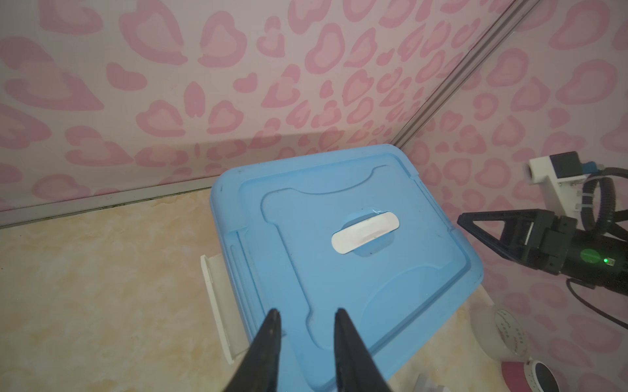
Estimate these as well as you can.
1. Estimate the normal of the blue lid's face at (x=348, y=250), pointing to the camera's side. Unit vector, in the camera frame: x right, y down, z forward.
x=0.37, y=-0.52, z=-0.77
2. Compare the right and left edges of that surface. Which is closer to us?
left
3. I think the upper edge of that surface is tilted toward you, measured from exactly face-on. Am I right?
nope
